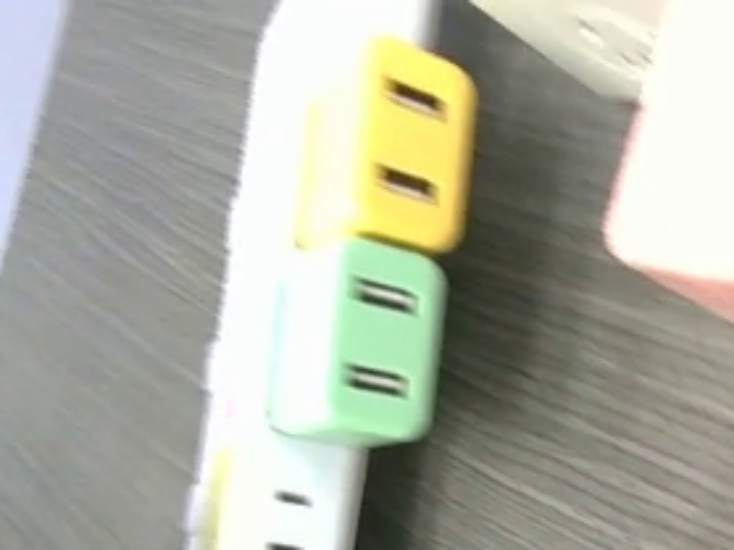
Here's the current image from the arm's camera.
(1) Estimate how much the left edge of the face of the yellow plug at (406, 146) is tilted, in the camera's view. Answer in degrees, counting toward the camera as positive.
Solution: 22
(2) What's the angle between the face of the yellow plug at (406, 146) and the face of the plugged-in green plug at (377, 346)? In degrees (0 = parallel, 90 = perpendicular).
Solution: 4 deg.
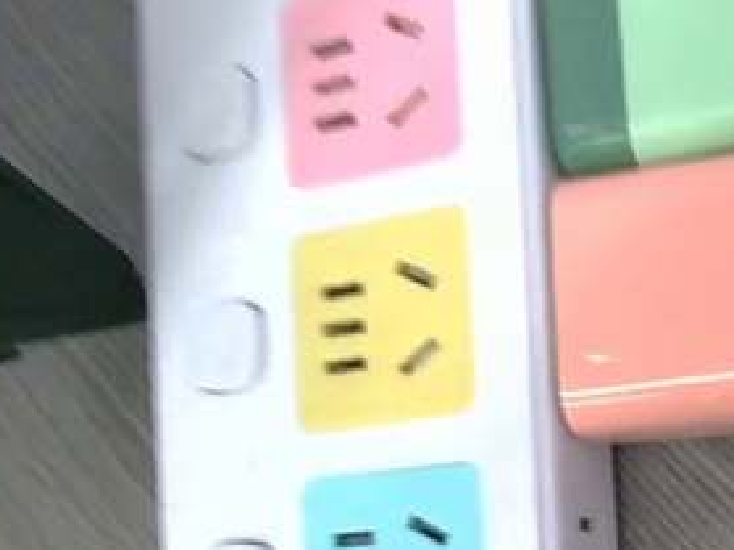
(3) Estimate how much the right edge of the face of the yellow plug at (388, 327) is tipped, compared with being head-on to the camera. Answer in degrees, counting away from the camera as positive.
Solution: -34
